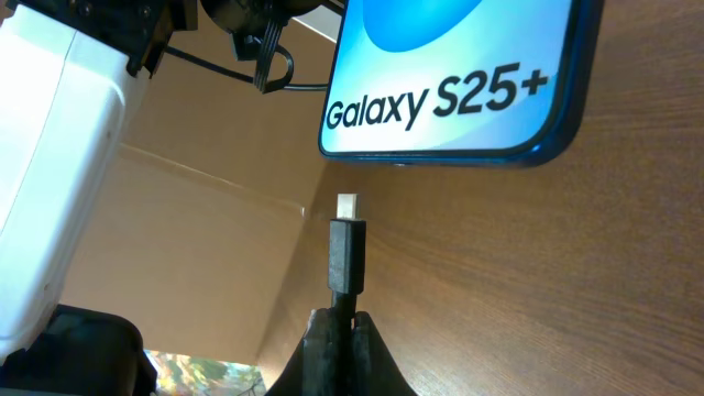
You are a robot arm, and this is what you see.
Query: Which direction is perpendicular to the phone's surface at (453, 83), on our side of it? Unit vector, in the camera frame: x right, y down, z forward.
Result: (-0.75, -0.19, -0.63)
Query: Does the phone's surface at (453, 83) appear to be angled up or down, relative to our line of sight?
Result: up
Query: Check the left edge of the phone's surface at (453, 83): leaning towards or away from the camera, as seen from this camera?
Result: away
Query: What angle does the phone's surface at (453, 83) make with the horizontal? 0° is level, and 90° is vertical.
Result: 14 degrees
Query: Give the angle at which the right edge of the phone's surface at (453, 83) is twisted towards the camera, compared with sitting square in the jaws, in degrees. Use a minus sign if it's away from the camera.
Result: 49
